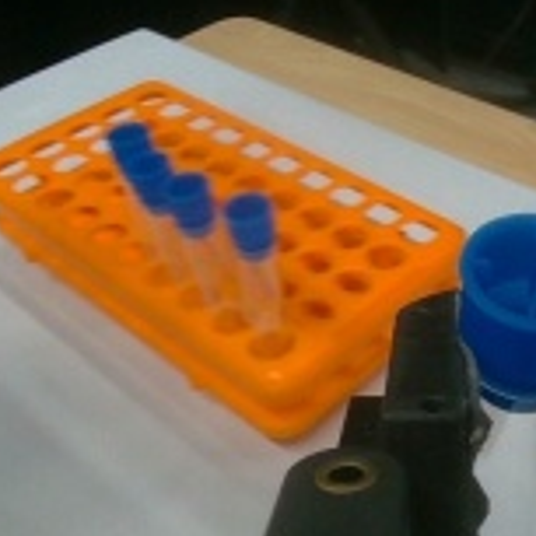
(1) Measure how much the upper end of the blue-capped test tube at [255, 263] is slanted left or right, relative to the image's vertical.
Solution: 7° left
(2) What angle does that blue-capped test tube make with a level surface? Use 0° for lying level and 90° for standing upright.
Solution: 81°
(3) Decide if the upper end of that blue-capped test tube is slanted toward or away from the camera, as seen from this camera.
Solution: toward
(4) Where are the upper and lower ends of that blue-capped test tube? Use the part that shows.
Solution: [247, 193] and [263, 332]
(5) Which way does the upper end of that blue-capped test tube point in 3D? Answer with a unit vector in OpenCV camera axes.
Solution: x=-0.06, y=-0.67, z=-0.74
